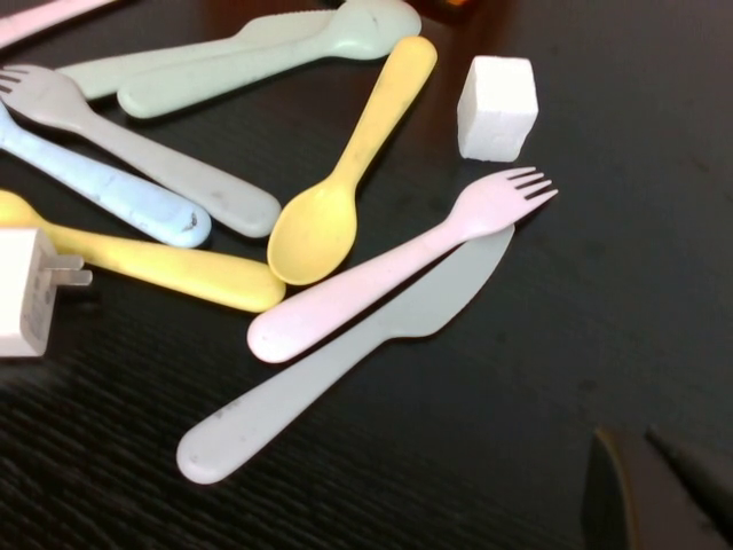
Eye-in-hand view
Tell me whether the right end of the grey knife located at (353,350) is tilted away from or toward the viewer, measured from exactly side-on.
Away.
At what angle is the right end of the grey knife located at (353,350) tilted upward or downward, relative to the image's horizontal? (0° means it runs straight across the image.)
34 degrees up.
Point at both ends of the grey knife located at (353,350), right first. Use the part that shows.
(519,236) and (179,468)
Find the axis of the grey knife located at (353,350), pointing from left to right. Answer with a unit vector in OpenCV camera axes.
x=0.78, y=-0.50, z=0.38
